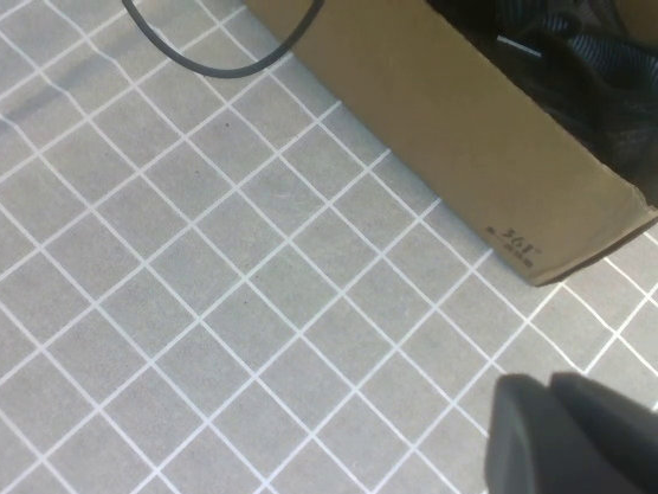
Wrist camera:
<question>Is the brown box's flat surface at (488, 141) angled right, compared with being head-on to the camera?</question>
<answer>Nope</answer>
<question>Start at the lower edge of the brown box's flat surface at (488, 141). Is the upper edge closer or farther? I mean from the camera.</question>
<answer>Closer</answer>
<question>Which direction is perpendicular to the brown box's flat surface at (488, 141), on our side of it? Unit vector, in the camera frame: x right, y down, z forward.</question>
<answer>(-0.69, 0.62, -0.38)</answer>
